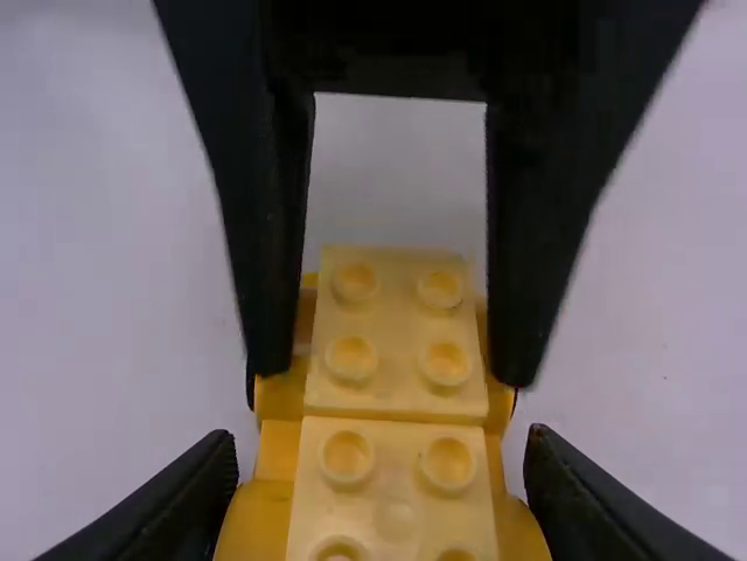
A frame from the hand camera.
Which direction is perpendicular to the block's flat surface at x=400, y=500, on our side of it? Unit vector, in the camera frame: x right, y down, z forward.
(0.02, -0.58, -0.81)
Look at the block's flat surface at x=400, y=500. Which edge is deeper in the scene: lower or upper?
upper
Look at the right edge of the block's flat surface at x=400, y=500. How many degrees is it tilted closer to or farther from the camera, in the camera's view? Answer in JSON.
{"direction": "farther", "degrees": 4}
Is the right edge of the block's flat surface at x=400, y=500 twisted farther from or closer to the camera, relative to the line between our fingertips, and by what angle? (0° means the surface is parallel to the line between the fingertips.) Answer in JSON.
{"direction": "farther", "degrees": 2}
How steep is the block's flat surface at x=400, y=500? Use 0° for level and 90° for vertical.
5°
